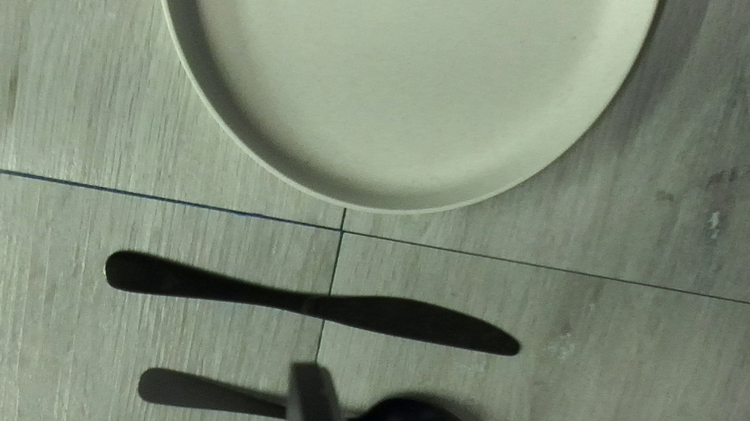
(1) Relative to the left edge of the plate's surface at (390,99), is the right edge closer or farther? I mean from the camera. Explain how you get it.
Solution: Normal (right, down, forward): [0.27, 0.03, -0.96]
Result: Farther
